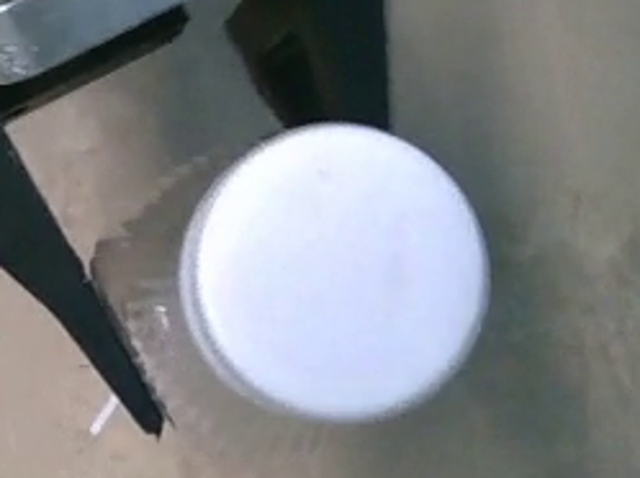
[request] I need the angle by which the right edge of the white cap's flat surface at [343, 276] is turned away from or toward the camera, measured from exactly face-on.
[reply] 15° away
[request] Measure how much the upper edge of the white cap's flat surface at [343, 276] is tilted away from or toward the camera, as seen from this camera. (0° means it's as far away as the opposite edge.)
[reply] 1° away
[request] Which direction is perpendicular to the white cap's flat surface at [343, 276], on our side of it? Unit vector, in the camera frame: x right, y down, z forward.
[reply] x=0.23, y=-0.05, z=-0.97
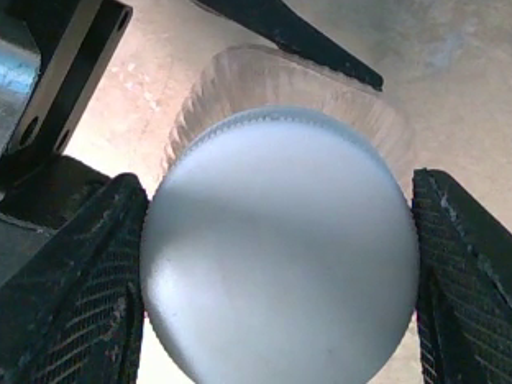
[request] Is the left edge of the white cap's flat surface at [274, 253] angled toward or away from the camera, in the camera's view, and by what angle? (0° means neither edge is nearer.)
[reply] 0°
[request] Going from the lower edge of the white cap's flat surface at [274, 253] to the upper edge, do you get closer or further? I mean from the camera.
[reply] Closer
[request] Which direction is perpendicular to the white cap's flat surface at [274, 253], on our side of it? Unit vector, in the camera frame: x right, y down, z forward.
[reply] x=-0.02, y=0.08, z=-1.00
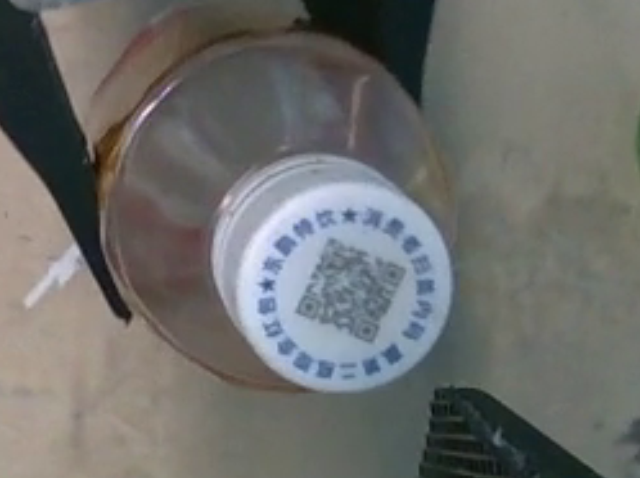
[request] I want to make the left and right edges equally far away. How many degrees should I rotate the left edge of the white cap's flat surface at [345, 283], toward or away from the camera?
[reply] Turn it 15° away from the camera
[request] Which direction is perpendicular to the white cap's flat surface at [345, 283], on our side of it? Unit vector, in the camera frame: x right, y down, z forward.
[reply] x=0.22, y=0.25, z=-0.94
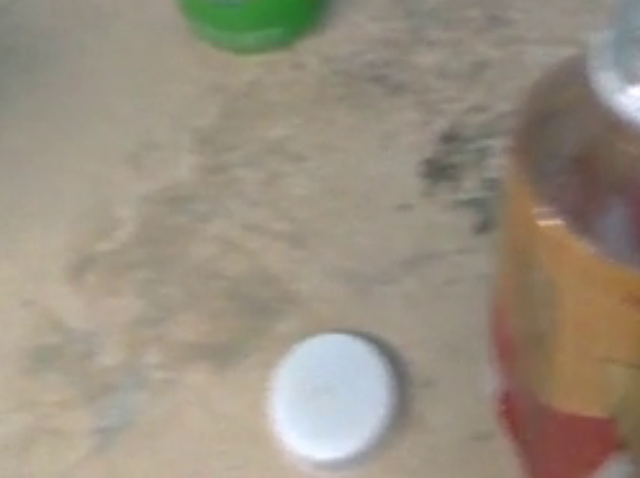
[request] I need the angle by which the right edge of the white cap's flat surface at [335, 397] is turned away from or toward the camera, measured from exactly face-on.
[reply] 7° toward
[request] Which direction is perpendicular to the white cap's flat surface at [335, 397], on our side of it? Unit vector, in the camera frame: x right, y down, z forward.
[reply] x=-0.13, y=-0.50, z=-0.86
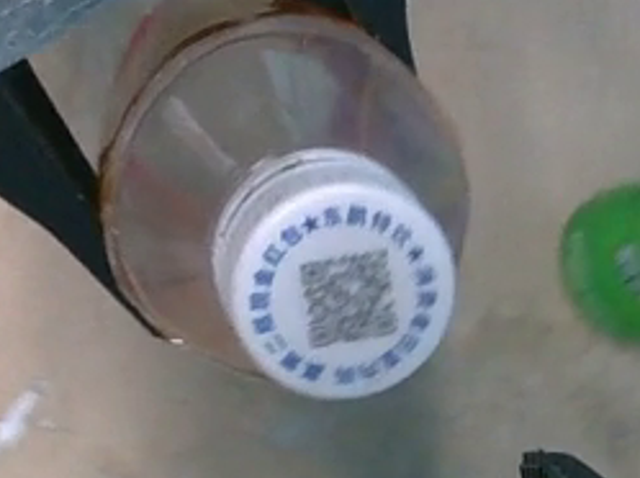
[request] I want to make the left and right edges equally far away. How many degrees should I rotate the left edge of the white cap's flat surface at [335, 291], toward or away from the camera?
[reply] Turn it 12° away from the camera
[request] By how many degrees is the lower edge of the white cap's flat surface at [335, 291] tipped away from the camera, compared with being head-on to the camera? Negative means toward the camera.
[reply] 20
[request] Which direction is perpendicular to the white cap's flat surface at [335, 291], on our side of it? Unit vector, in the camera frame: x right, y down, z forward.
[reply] x=0.19, y=0.29, z=-0.94
